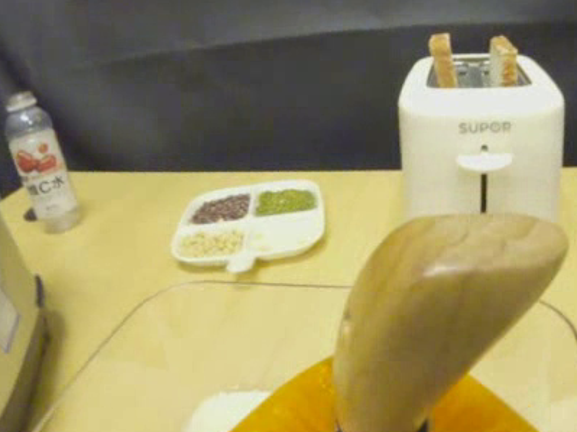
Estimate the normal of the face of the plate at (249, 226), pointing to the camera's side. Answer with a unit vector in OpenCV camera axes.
x=-0.17, y=-0.86, z=-0.48

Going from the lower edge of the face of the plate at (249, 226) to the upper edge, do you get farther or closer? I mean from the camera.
farther

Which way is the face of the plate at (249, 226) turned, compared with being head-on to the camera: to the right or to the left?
left

